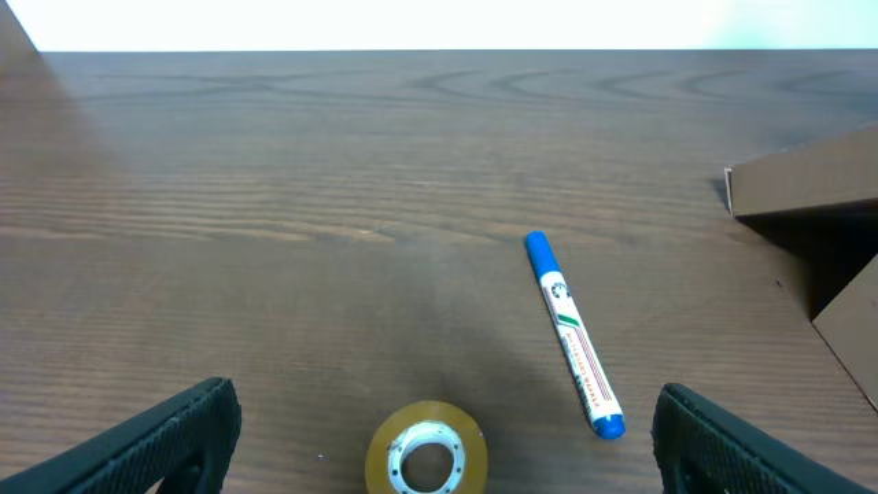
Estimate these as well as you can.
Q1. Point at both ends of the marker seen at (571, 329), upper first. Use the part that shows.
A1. (531, 232) and (615, 438)

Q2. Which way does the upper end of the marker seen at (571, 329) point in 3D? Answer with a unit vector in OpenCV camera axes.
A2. x=-0.13, y=-0.70, z=0.70

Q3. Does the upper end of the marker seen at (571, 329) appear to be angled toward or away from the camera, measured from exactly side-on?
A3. away

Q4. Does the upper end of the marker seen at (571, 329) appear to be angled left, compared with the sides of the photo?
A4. yes

